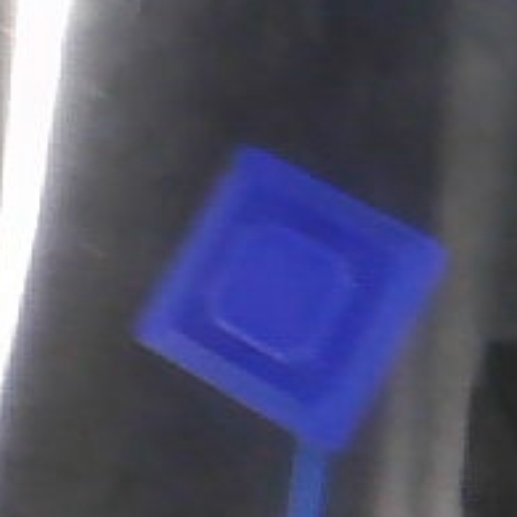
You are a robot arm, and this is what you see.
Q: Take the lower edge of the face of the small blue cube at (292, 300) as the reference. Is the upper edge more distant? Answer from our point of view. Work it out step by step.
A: Normal (right, down, forward): [-0.08, -0.33, -0.94]
Result: yes
